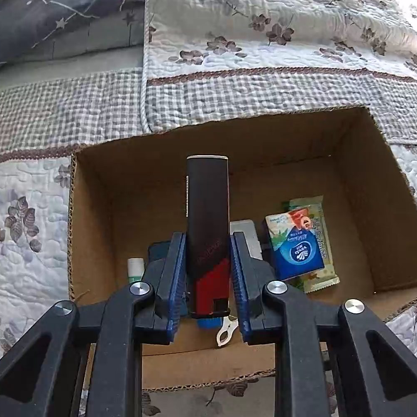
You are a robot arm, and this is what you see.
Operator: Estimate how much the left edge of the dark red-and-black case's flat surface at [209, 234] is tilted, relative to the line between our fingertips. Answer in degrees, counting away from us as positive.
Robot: -2
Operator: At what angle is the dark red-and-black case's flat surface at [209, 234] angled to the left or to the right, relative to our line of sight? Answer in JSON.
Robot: {"direction": "right", "degrees": 3}
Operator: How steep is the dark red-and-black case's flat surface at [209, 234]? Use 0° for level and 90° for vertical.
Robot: 17°
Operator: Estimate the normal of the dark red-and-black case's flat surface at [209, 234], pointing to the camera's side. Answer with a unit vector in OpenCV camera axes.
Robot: [0.05, -0.04, -1.00]
